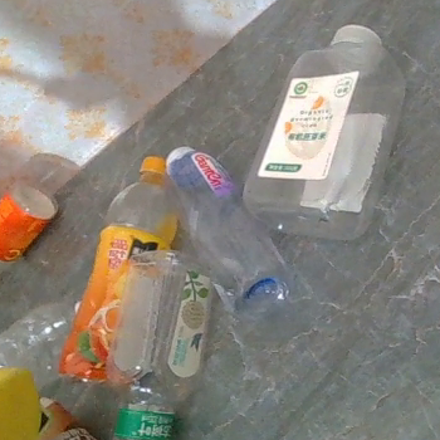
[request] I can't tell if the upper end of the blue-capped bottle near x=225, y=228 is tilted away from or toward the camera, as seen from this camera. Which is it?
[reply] away
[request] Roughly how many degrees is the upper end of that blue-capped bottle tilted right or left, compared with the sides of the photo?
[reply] left by 29°
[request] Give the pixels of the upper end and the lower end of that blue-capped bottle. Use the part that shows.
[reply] x=180, y=147 and x=270, y=309
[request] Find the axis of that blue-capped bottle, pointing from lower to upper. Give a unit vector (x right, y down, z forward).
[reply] [-0.36, -0.65, 0.67]
